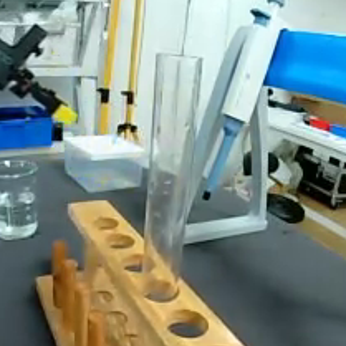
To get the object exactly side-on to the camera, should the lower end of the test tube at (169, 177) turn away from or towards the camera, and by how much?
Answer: turn it towards the camera by 22°
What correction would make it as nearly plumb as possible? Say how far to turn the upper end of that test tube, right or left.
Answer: turn it right by 2°
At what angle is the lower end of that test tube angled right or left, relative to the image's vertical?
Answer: left by 5°
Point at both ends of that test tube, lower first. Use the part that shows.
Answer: (158, 300) and (178, 55)
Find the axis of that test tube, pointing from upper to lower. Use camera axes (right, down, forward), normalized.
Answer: (-0.08, 0.94, 0.32)
